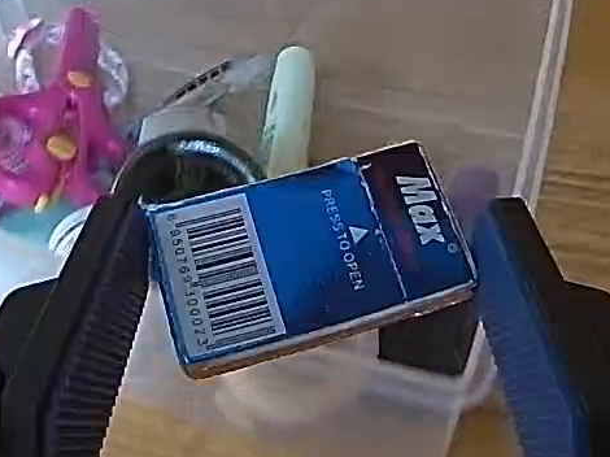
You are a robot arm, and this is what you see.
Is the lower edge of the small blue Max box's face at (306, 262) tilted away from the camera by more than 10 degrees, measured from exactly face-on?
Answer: No
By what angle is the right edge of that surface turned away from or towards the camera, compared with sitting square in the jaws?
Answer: Away by 3 degrees
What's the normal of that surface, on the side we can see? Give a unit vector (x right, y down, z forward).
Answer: x=0.05, y=-0.38, z=-0.92
